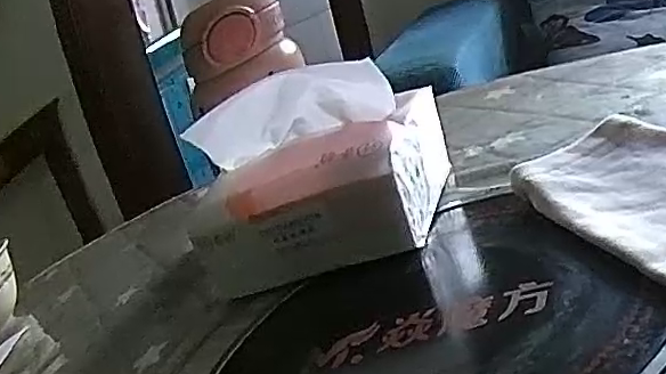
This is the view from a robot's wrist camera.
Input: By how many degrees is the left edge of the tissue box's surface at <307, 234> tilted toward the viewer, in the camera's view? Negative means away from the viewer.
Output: -20
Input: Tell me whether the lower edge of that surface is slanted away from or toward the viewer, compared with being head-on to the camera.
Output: away from the viewer
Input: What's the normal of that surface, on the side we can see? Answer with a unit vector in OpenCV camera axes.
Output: [-0.27, 0.51, -0.82]
